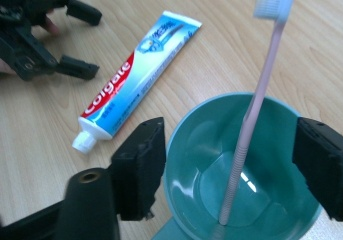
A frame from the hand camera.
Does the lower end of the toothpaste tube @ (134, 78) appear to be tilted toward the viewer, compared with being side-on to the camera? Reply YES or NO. YES
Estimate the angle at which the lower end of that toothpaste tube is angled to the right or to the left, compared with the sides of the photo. to the left by 38 deg
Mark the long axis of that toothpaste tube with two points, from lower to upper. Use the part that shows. (79, 150) and (187, 10)
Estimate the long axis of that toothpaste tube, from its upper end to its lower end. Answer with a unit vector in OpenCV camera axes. [-0.49, 0.81, -0.34]
